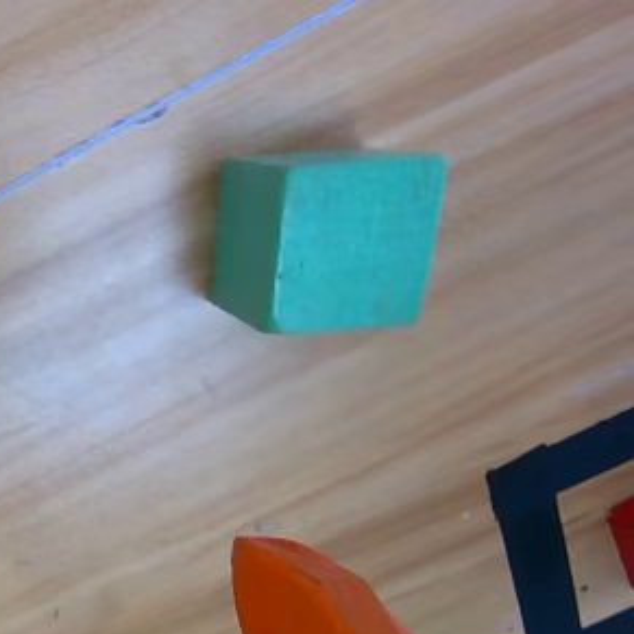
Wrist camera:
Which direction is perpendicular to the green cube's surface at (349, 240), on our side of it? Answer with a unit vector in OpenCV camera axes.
[0.43, 0.23, -0.87]
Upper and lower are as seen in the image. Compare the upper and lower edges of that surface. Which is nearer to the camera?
the upper edge
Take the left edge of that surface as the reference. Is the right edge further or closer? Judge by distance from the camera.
further
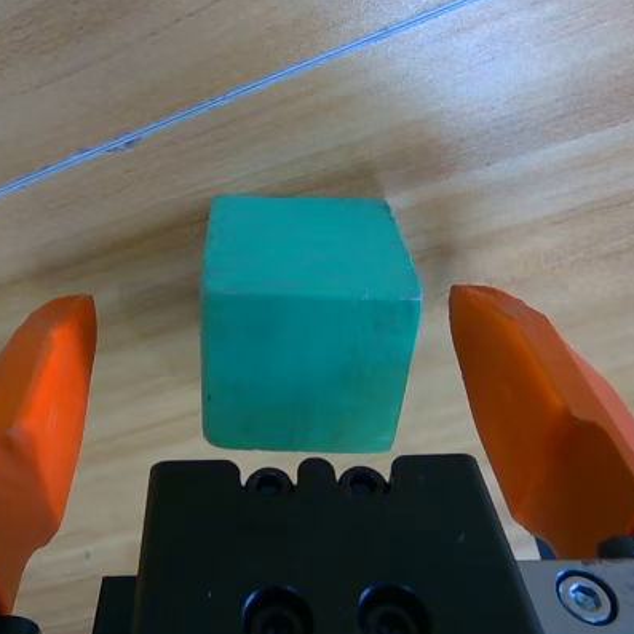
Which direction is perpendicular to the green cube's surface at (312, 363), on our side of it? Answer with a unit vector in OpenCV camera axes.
[0.07, 0.57, -0.82]
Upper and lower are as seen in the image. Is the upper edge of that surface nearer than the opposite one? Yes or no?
yes
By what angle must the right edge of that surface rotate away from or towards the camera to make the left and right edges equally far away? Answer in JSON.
{"turn": "towards", "degrees": 4}
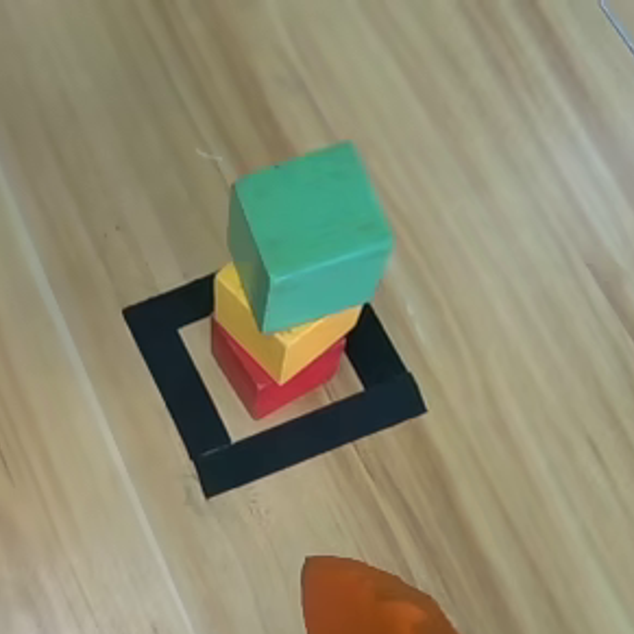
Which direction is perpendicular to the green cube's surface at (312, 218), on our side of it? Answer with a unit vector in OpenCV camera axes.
[0.08, -0.42, -0.90]
